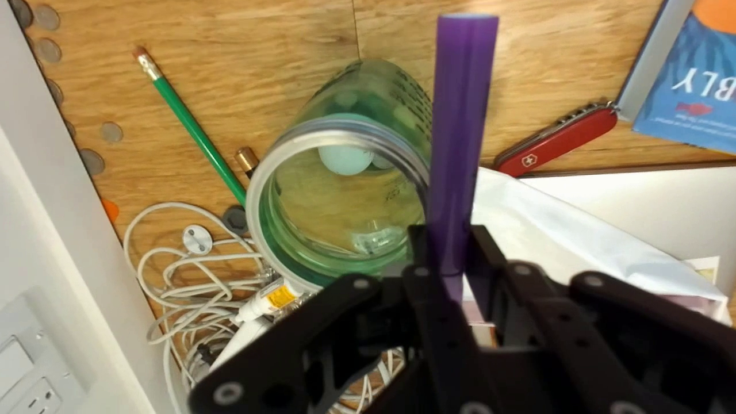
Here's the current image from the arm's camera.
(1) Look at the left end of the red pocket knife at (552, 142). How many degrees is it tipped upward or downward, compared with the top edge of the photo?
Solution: Down by 29 degrees.
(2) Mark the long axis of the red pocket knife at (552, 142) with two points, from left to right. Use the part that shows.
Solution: (495, 173) and (615, 107)
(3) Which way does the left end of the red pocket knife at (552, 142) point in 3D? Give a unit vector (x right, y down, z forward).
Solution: [-0.81, 0.48, 0.34]
